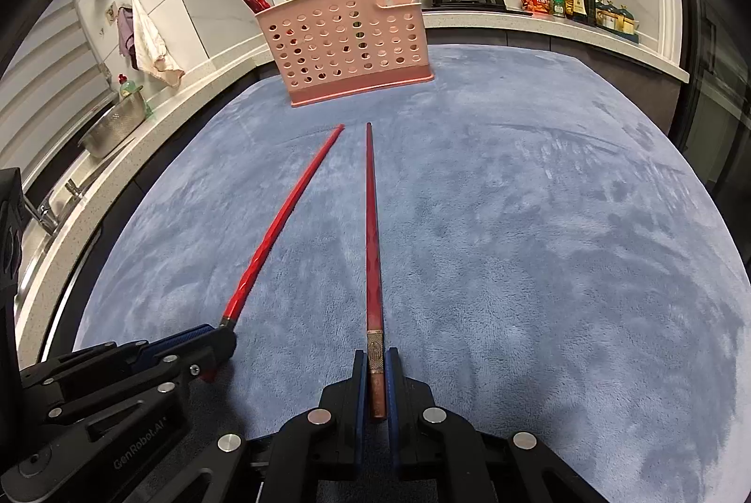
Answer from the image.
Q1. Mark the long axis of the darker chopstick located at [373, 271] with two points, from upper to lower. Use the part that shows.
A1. [369, 122] and [378, 420]

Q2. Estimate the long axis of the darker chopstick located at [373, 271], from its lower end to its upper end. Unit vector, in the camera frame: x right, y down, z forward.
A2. (-0.03, -0.77, 0.64)

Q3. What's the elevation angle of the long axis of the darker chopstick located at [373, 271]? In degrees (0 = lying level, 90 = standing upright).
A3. 1°.

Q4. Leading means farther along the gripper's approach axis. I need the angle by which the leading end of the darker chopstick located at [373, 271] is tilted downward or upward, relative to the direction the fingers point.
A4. Up by 43°.

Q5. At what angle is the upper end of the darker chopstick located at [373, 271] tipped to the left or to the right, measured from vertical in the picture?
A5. Left by 2°.

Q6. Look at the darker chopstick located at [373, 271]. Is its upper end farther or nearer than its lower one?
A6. Farther.

